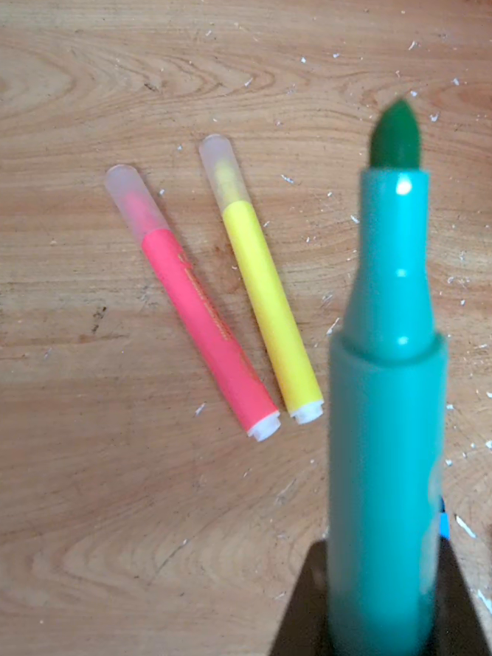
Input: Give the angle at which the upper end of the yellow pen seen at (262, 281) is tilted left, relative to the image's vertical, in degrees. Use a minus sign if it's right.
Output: 19
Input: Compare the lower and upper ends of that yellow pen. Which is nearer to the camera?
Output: Lower.
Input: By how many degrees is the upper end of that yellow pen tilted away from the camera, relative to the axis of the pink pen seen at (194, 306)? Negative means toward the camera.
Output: 0
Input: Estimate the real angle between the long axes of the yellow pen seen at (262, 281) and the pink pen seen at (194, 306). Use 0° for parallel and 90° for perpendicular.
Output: 12°.
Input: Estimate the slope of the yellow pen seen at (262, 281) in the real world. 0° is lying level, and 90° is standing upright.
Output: 0°.
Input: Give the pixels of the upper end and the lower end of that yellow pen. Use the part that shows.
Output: (211, 135) and (311, 421)
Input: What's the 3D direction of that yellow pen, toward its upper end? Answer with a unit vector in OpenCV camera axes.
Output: x=-0.32, y=-0.91, z=0.27
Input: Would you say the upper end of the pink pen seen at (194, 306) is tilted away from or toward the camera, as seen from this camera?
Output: Away.
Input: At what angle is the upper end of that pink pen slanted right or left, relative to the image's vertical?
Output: Left by 30°.
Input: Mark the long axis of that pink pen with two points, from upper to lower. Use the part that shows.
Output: (115, 166) and (268, 436)
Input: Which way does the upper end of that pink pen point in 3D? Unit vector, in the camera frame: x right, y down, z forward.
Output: x=-0.50, y=-0.82, z=0.28
